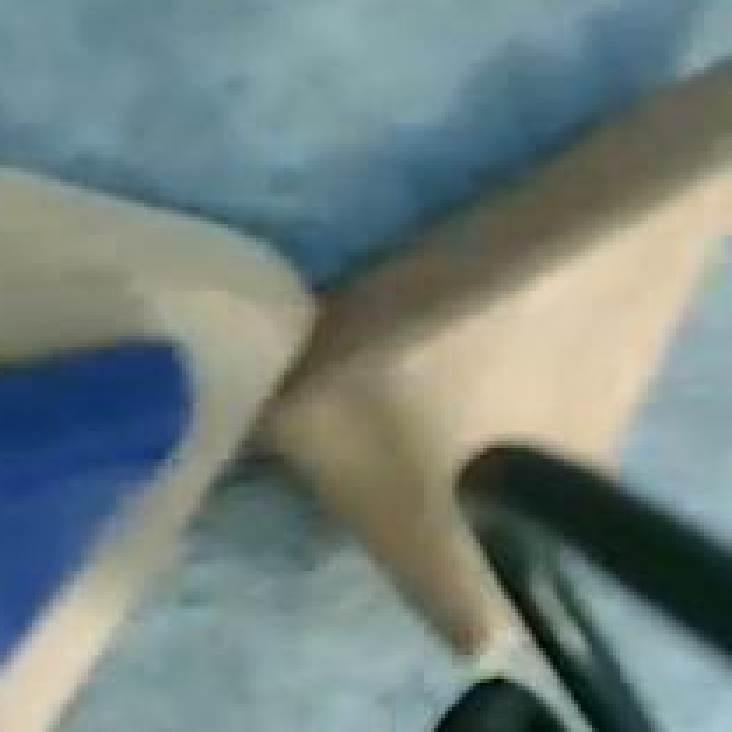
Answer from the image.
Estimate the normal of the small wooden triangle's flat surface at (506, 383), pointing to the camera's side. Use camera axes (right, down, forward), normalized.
(0.38, 0.58, -0.72)
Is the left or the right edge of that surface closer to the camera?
Left.
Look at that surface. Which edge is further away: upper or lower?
Lower.
